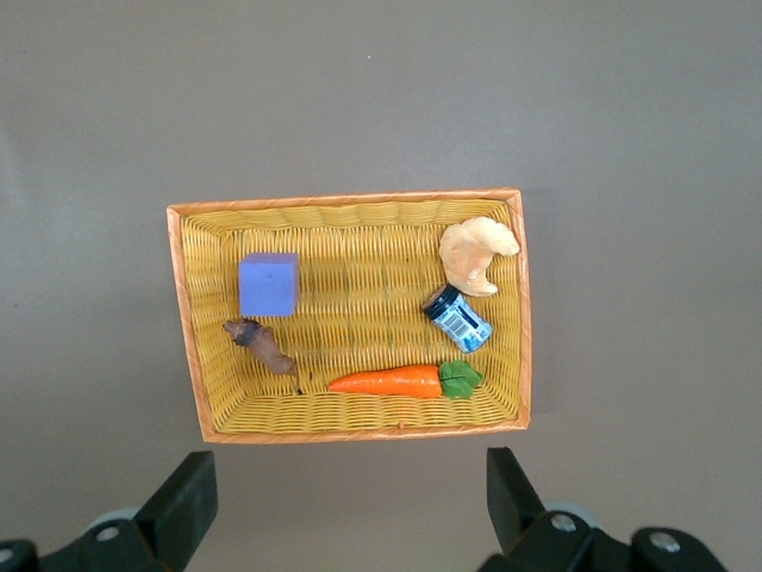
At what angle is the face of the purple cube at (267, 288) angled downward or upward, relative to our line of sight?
12° downward.

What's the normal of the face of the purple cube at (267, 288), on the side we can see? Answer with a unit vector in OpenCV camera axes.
x=0.03, y=0.19, z=-0.98

